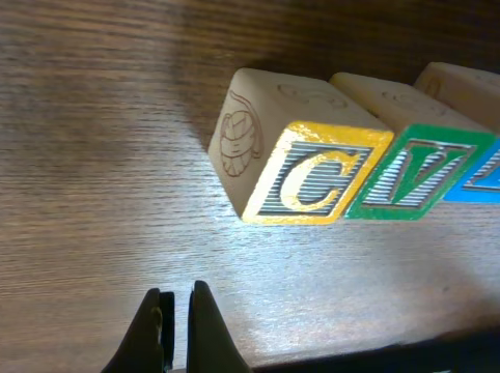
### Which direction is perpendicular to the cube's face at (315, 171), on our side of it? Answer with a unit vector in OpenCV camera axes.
[0.35, 0.61, -0.71]

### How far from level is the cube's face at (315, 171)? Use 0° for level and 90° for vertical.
1 degree

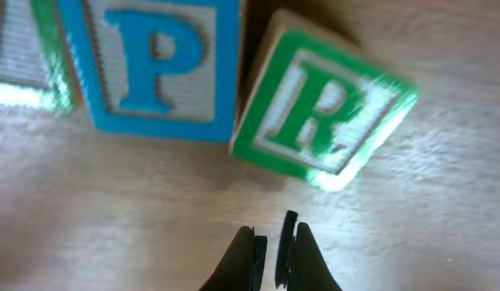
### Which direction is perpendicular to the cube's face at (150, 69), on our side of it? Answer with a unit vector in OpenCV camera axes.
[-0.04, 0.55, -0.83]

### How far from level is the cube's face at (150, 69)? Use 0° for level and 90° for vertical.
1 degree

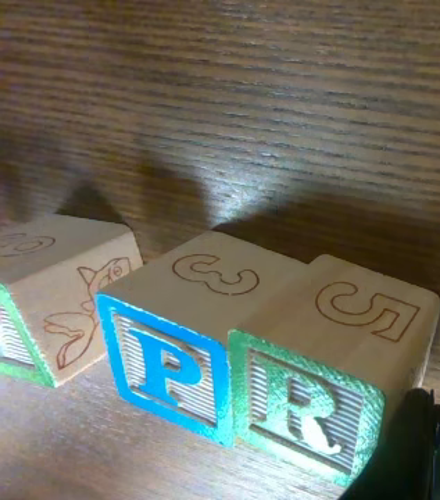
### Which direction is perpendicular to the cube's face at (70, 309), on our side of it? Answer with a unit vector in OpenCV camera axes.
[0.73, 0.15, -0.67]

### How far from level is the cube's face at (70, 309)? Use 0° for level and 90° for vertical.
89 degrees

